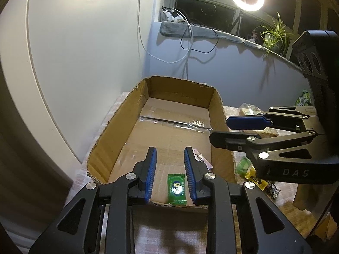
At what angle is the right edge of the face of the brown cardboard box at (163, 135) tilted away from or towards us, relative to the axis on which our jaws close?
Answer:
6 deg away from us.
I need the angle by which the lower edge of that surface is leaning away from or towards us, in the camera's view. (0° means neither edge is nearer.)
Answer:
40 deg towards us.
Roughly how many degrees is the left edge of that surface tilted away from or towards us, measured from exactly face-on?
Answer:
6 deg towards us.
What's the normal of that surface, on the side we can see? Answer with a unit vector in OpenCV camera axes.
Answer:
[0.11, -0.69, -0.71]
